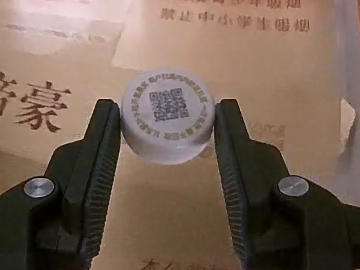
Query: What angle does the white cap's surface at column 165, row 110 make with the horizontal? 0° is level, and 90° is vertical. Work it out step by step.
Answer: Normal (right, down, forward): (-0.03, -0.25, -0.97)
Up: (-0.04, -0.37, -0.93)
Result: 7 degrees
